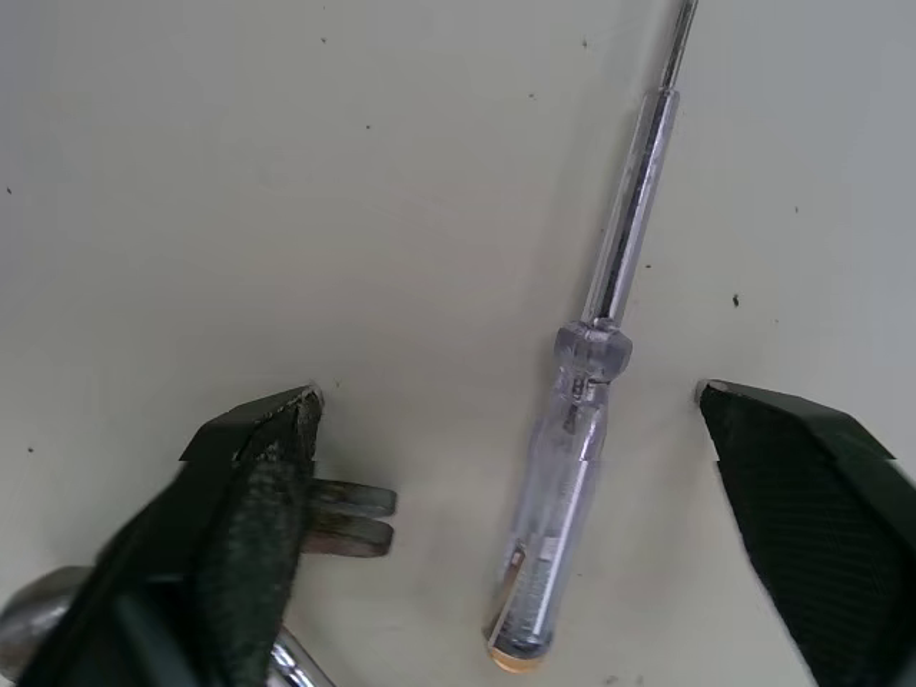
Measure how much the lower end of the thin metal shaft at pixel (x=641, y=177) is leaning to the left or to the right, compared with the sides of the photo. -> 16 degrees left
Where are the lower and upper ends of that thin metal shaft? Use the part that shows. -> (x=598, y=325) and (x=692, y=0)
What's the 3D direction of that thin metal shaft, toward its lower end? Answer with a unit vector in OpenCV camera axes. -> [-0.23, 0.95, 0.20]
